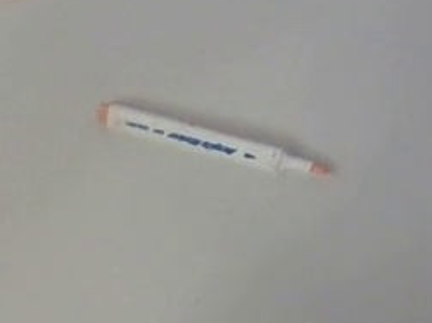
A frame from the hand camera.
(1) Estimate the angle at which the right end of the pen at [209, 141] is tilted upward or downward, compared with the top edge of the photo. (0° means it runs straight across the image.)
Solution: 15° down
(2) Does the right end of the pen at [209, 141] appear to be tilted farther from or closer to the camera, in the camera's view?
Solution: closer
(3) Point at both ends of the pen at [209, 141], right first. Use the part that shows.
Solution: [330, 174] and [97, 112]
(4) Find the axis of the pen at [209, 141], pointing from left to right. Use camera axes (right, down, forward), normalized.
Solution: (0.94, 0.31, -0.17)
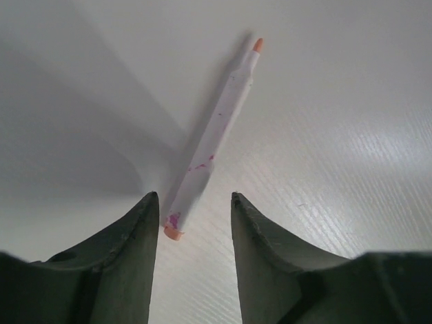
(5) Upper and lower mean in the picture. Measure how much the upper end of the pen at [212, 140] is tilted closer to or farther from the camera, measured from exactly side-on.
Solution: 3° closer
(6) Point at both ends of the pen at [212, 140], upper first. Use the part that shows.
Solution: [260, 38] and [168, 236]
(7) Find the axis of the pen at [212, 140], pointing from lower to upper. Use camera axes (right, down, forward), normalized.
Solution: (0.42, -0.90, -0.10)
